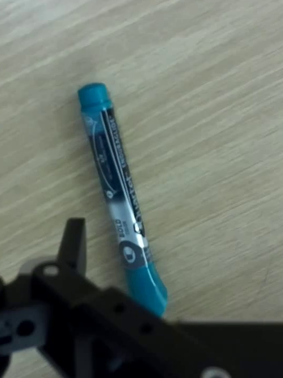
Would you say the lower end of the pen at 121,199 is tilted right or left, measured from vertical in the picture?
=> right
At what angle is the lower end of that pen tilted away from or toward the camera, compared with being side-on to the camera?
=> away from the camera by 20°
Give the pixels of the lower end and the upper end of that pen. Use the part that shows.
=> 152,317 and 90,83
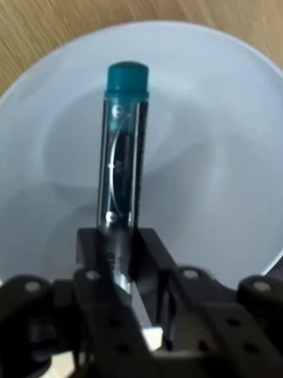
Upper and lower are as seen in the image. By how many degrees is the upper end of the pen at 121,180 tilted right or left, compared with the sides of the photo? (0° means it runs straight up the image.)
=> right by 3°
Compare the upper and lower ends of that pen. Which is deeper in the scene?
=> the lower end
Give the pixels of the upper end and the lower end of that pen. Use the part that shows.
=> 127,62 and 115,293
